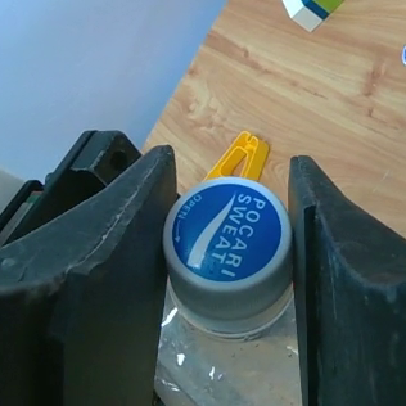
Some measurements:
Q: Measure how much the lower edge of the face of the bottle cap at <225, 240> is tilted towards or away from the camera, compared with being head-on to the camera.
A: 26° towards
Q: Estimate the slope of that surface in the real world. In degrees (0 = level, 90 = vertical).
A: 42°
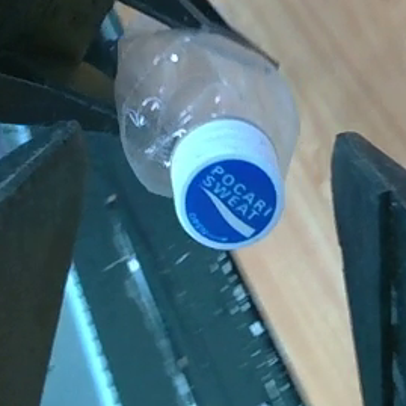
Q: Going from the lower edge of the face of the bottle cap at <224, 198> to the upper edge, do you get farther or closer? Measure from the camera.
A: closer
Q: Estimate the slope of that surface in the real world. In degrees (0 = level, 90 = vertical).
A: 52°
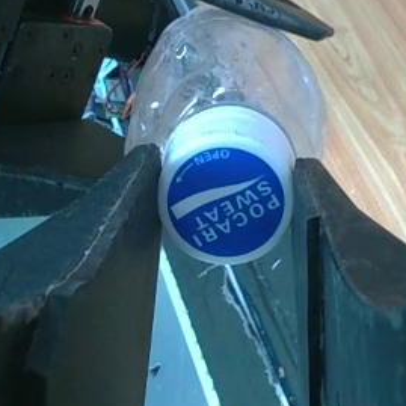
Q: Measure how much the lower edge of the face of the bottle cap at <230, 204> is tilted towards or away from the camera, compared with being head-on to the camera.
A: 19° away
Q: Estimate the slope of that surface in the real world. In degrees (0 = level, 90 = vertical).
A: 50°
